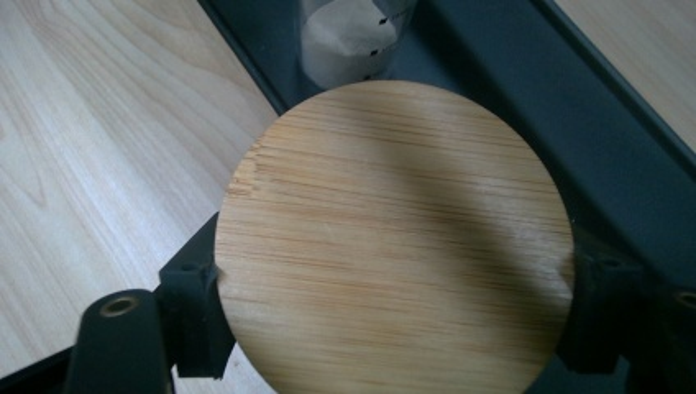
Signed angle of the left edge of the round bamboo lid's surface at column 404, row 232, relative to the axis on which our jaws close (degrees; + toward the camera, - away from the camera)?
1
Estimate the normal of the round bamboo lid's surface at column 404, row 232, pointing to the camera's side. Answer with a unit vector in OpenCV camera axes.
(0.03, -0.12, -0.99)
